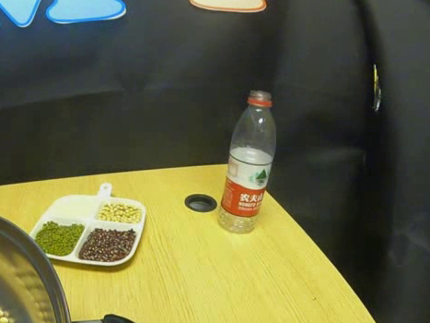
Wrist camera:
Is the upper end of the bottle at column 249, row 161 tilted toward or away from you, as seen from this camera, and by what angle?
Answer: 13° toward
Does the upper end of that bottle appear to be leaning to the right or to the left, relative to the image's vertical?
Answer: right
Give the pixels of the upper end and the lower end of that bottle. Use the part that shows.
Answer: column 259, row 90 and column 232, row 232
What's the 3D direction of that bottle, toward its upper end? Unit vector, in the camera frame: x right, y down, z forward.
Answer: (0.15, -0.96, -0.23)
